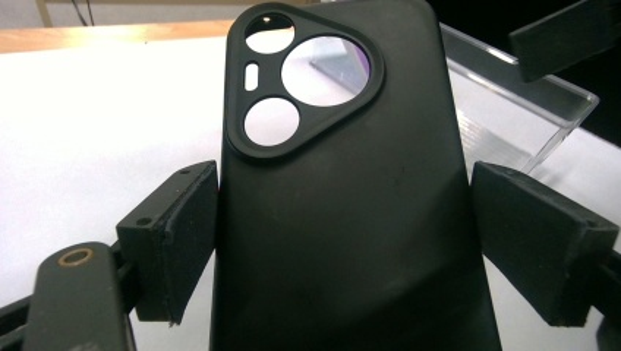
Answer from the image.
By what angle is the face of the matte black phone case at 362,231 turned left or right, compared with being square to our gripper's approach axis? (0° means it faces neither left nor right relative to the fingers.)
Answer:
3° left.
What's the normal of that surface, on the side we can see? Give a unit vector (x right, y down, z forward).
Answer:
[-0.05, -0.23, -0.97]
